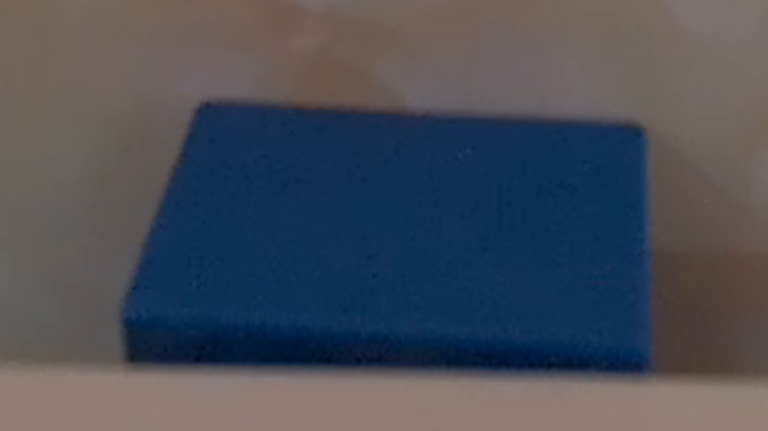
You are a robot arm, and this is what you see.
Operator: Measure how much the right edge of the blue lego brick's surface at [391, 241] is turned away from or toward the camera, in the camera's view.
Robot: Toward the camera by 1 degree.
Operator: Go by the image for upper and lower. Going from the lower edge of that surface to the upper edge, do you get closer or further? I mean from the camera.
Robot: Further.
